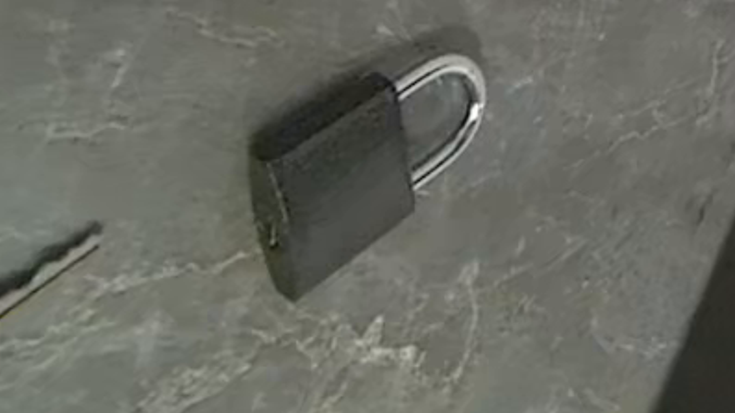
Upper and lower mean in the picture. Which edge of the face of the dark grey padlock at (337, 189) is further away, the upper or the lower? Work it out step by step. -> Normal (right, down, forward): (0.64, 0.48, -0.60)
Result: Lower.
